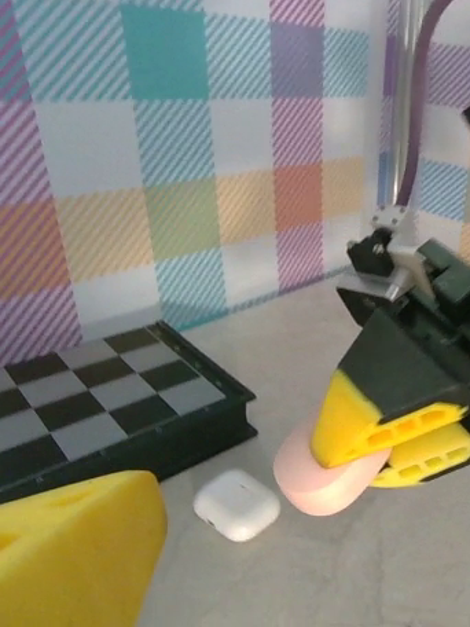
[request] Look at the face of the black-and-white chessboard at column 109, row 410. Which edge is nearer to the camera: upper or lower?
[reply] Lower.
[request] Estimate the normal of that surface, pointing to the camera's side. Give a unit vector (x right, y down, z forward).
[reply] [-0.05, -0.89, -0.45]
